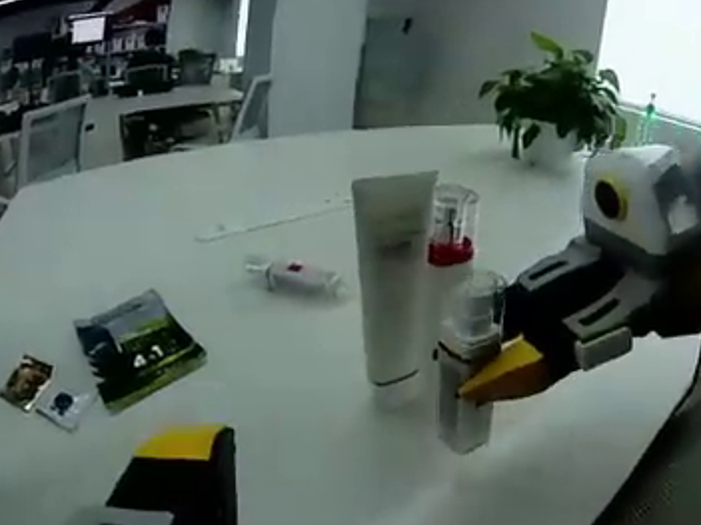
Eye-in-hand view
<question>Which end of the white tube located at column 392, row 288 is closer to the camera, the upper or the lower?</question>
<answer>The upper end.</answer>
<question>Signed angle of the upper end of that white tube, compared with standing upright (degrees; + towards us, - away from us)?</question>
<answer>-3</answer>
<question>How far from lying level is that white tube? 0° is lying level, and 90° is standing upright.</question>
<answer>87 degrees.</answer>
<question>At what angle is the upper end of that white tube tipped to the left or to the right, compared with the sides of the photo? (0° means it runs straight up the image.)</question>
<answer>0 degrees.</answer>
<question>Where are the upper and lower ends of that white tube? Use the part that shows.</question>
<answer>column 395, row 171 and column 395, row 406</answer>
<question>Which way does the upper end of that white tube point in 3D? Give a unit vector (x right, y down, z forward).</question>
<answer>[-0.03, -0.90, -0.43]</answer>
